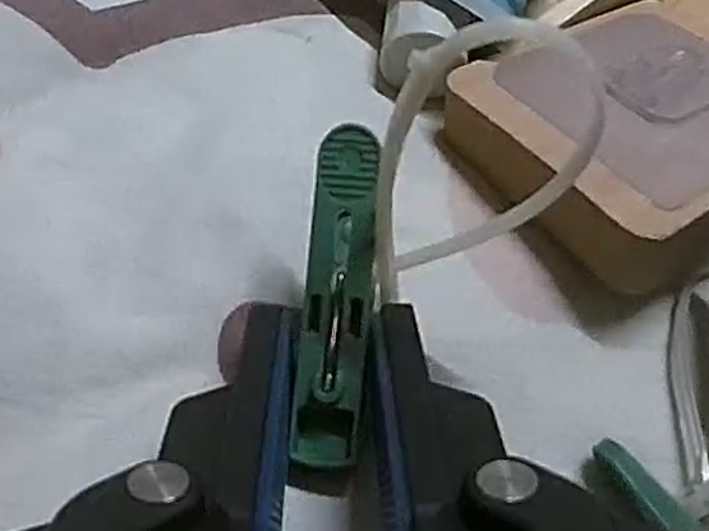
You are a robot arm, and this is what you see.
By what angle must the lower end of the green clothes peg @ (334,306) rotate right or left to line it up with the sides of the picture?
Turn it 4° right
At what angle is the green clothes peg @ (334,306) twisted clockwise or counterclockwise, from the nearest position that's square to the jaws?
6° clockwise
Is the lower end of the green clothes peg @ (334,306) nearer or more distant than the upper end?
Nearer
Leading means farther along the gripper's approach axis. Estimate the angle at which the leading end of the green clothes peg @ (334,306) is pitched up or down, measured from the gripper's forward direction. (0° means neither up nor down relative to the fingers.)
47° up
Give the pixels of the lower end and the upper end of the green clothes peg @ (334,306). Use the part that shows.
(320,488) and (348,124)
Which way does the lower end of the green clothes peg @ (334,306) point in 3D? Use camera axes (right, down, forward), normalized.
[-0.06, 0.95, -0.32]
